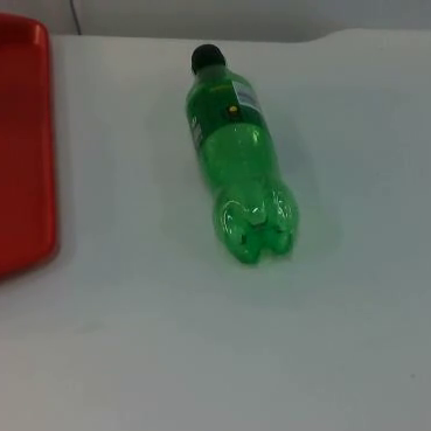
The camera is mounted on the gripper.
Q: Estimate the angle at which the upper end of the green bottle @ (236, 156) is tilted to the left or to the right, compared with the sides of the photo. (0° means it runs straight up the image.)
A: Left by 17°
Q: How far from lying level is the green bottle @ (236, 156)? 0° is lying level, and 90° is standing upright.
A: 6°
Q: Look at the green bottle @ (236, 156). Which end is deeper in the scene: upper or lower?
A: Upper
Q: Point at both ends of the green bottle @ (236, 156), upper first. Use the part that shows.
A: (202, 45) and (267, 259)
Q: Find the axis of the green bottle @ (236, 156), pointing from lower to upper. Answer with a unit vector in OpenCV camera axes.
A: x=-0.19, y=-0.73, z=0.66
